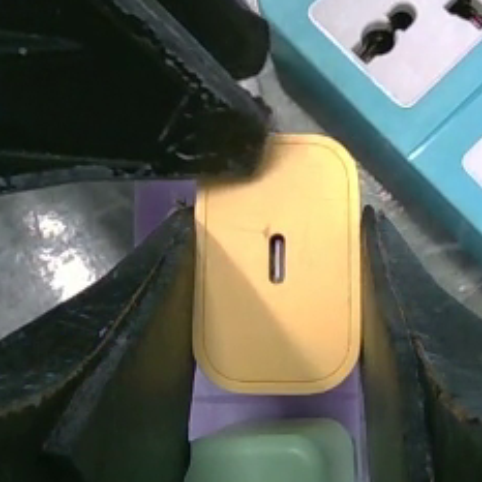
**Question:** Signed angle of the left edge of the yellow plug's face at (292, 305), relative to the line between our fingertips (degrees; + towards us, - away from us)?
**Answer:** 0

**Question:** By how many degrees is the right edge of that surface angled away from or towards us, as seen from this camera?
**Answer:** 2 deg towards us

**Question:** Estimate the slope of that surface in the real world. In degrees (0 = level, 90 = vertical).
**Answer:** 3 deg

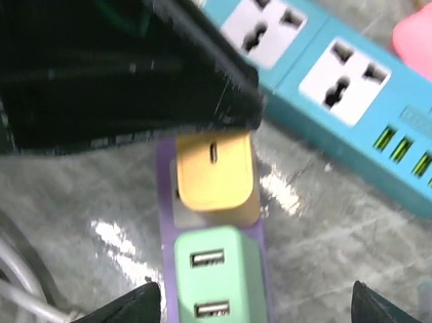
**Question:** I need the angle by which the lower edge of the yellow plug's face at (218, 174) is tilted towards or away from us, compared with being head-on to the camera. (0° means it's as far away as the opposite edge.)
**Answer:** 11 deg towards us

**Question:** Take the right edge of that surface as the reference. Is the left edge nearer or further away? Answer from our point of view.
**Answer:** further away

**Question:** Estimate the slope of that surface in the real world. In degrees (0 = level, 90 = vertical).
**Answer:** 7 deg

